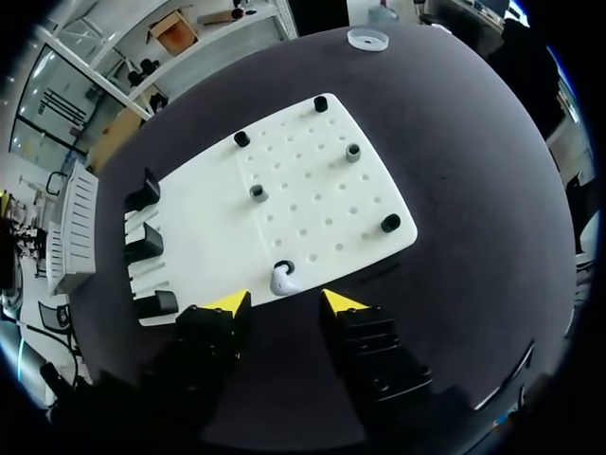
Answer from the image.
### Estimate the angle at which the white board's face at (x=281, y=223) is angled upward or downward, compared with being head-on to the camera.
13° upward

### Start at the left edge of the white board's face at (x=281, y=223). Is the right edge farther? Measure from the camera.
no

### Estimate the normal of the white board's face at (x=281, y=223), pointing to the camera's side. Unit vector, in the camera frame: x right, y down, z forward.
[-0.17, -0.19, -0.97]

